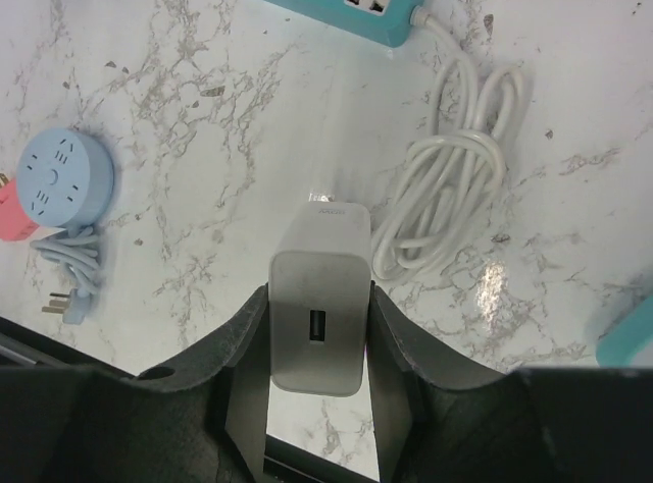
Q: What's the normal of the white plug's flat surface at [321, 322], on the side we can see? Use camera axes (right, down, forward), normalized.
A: [-0.09, 0.33, -0.94]
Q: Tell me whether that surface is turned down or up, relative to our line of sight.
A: down
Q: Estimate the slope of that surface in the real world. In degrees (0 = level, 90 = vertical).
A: 20 degrees
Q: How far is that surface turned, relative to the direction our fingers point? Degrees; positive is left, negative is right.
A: 7
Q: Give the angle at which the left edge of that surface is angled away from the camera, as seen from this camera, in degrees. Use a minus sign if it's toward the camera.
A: 7
